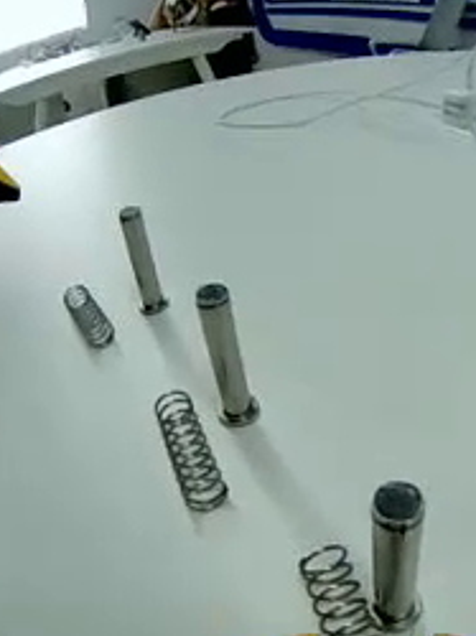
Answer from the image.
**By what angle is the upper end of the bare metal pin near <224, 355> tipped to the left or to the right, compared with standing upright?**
1 deg left

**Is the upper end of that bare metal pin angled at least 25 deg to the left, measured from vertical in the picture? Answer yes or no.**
No

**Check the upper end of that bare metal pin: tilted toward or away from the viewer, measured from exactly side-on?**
Toward

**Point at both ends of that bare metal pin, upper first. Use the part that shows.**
<207, 284> and <244, 425>

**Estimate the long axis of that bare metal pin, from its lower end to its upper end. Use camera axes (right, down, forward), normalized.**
[-0.18, -0.80, -0.57]

